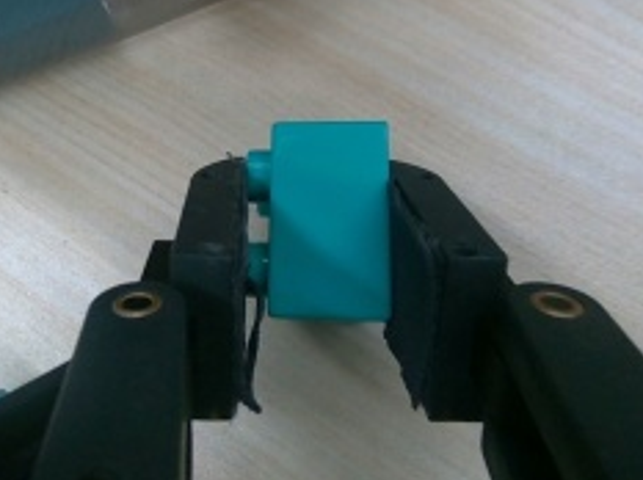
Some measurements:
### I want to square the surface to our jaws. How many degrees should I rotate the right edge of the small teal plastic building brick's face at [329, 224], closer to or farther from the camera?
Turn it farther from the camera by 3°

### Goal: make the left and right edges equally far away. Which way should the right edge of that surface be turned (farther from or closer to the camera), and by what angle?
Turn it closer to the camera by 4°

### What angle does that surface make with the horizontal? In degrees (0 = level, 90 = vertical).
3°

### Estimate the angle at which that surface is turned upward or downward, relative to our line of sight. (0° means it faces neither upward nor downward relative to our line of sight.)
Up by 9°

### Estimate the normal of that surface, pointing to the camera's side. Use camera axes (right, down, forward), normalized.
x=0.06, y=-0.12, z=-0.99

